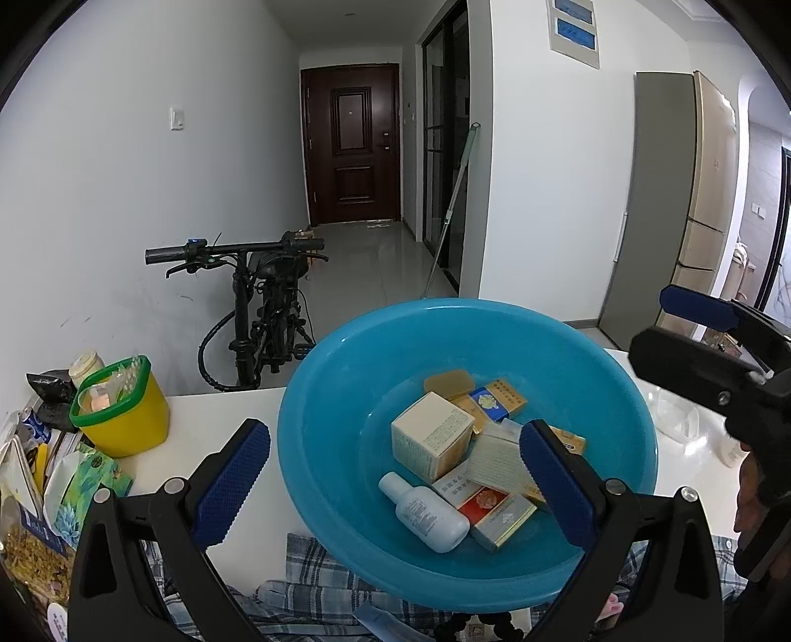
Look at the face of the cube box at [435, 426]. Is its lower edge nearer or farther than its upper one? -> nearer
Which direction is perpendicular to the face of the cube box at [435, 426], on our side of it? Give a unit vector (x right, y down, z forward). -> [-0.03, -0.82, -0.57]
